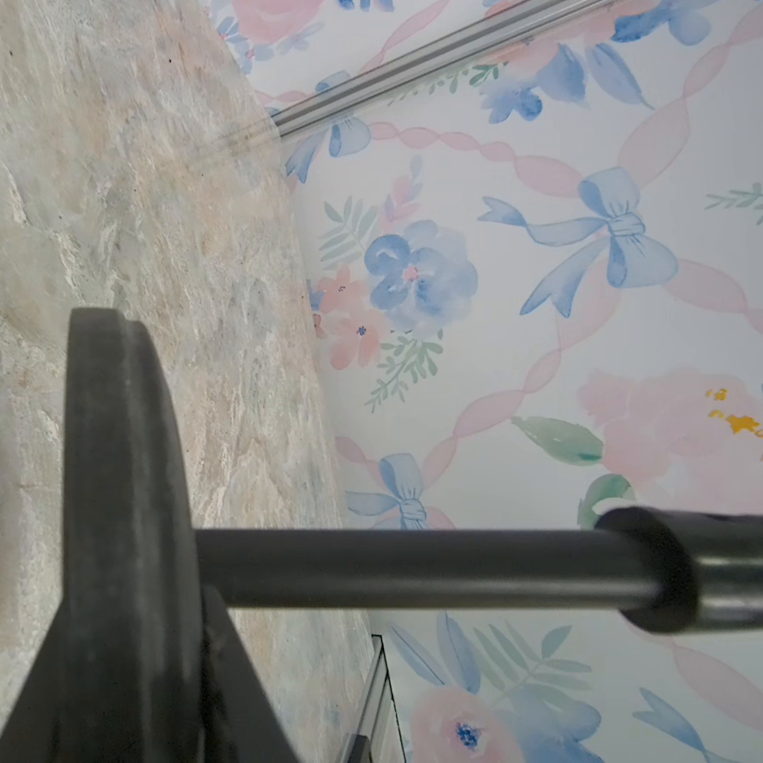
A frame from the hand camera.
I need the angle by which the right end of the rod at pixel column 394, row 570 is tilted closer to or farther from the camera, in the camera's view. 33 degrees farther from the camera
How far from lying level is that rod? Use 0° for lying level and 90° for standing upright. 53 degrees
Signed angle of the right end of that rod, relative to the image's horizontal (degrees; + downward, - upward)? 2
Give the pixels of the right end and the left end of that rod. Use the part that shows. column 664, row 577 and column 197, row 564
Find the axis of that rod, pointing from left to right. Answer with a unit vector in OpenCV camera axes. [0.87, 0.03, 0.49]
